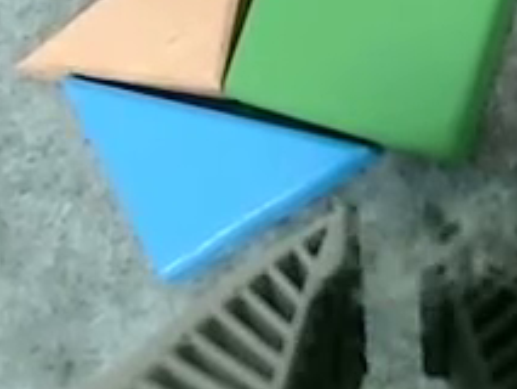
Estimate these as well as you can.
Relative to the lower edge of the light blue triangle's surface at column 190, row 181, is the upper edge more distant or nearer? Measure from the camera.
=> More distant.
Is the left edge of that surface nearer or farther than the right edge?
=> Farther.
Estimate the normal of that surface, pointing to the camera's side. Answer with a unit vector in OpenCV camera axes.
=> x=-0.41, y=-0.17, z=-0.90
